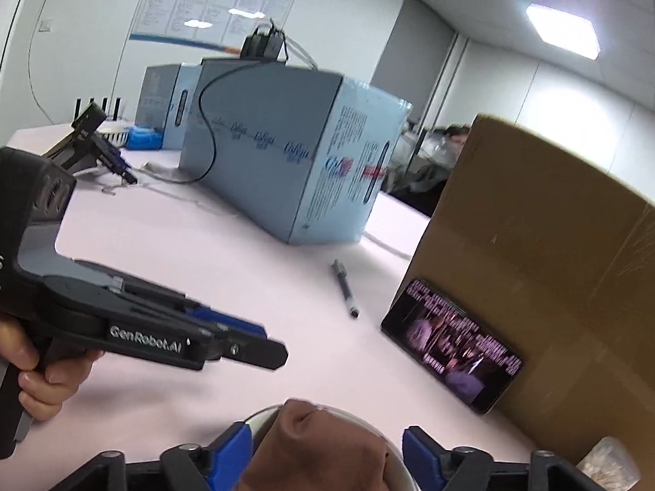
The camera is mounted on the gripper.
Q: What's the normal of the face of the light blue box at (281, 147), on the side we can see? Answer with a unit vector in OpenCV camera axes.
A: x=-0.67, y=0.08, z=-0.73
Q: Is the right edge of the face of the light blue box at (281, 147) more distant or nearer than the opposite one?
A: Nearer.
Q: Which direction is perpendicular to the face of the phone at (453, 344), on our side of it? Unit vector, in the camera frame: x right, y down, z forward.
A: x=-0.55, y=-0.29, z=-0.78
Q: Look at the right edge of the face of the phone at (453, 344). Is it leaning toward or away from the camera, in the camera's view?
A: Toward the camera.
